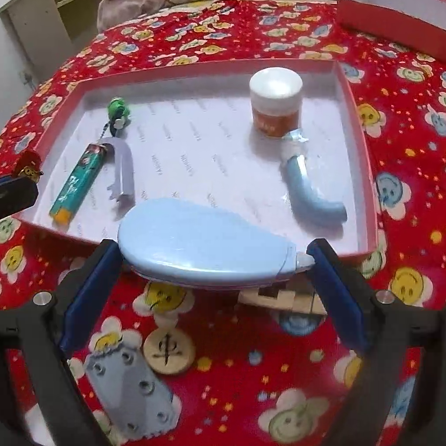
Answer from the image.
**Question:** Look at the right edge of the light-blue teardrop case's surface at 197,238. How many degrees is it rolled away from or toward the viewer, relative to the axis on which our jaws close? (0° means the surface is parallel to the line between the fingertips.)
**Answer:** Away by 1°.

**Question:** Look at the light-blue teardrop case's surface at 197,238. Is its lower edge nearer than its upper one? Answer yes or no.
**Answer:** Yes.

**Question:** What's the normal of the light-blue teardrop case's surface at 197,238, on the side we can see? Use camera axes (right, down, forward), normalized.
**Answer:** (0.04, -0.53, -0.85)

